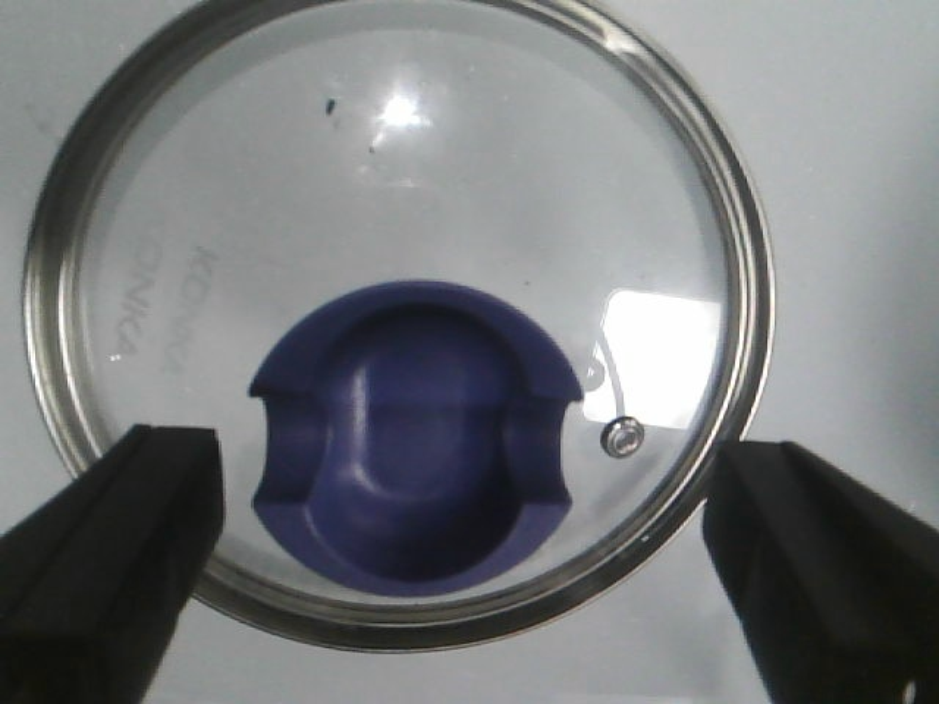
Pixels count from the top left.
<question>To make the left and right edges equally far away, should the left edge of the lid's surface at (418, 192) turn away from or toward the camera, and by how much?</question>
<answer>0°</answer>
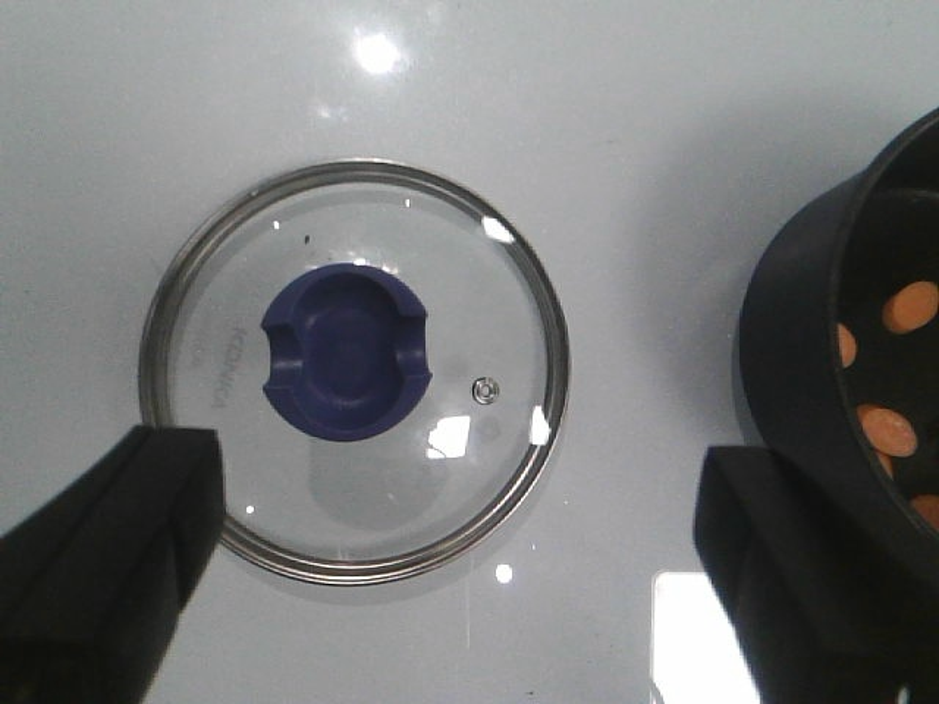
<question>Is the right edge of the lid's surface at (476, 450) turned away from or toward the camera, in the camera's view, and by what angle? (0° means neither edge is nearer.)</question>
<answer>3° away</answer>
